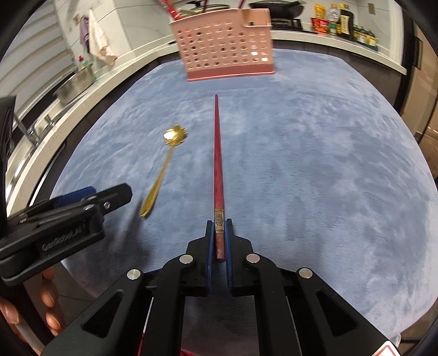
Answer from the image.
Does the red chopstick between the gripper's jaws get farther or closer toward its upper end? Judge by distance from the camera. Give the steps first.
Ends: upper x=216, y=94; lower x=220, y=261
Axis, lower to upper (right, down, forward): [-0.02, -0.79, 0.62]
Result: farther

